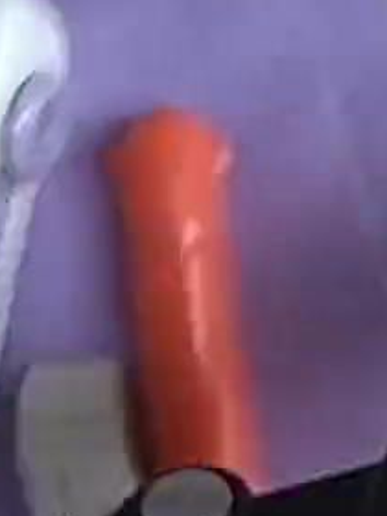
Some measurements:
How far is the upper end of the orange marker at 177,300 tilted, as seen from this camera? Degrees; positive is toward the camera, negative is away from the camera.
-1
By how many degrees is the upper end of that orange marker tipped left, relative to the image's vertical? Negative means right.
5
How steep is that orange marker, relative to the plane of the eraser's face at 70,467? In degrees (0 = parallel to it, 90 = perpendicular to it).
6°
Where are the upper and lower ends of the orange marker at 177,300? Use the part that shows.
165,109 and 200,489
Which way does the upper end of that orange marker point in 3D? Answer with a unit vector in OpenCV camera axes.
x=-0.05, y=-1.00, z=0.06
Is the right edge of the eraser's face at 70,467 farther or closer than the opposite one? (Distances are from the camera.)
Closer
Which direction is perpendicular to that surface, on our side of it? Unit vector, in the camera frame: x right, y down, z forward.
x=-0.28, y=-0.15, z=-0.95
